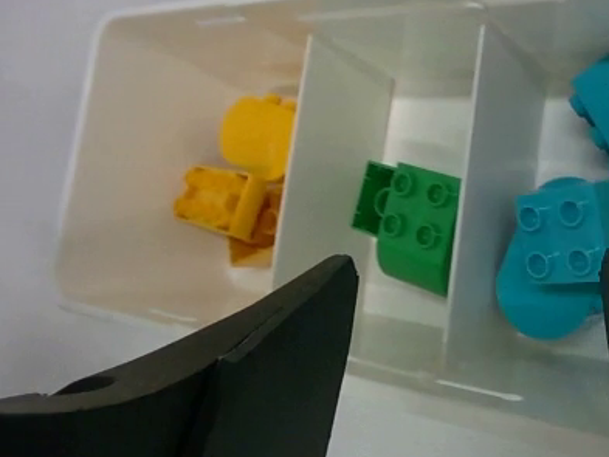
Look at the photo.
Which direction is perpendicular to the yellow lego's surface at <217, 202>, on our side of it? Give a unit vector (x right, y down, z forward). [-0.76, -0.19, -0.62]
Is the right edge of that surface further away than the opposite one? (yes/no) No.
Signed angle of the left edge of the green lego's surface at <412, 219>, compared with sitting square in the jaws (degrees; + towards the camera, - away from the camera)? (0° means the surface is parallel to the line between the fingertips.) -27
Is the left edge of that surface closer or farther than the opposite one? Farther.
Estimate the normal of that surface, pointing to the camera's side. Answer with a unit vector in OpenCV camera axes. [-0.71, -0.07, -0.70]
